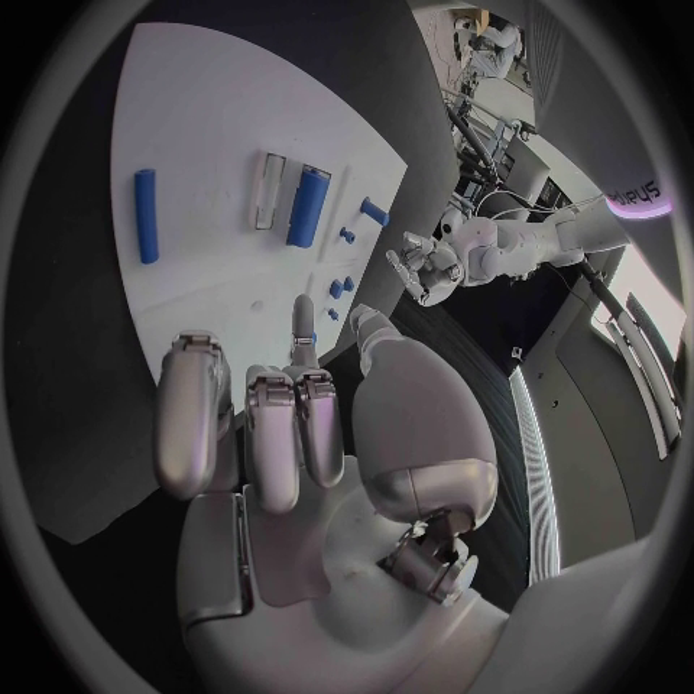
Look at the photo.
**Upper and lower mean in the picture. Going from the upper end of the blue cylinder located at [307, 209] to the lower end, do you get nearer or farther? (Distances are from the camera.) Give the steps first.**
Ends: lower [298, 248]; upper [318, 170]
Axis, upper to lower (right, down, forward): x=-0.37, y=0.67, z=0.64
Result: Farther.

